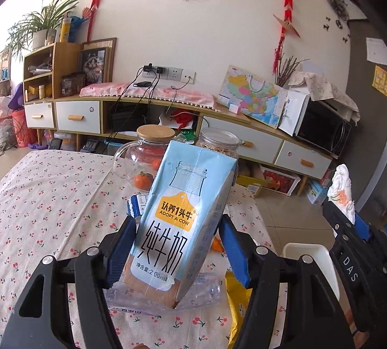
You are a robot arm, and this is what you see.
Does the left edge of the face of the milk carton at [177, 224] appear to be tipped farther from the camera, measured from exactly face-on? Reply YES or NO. YES
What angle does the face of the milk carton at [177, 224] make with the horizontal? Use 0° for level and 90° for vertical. 44°
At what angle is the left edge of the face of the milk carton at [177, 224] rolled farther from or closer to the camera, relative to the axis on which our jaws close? 16° farther from the camera
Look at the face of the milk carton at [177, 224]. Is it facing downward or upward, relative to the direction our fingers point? upward
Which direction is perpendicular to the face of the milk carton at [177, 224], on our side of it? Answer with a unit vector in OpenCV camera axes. (-0.18, -0.27, -0.95)
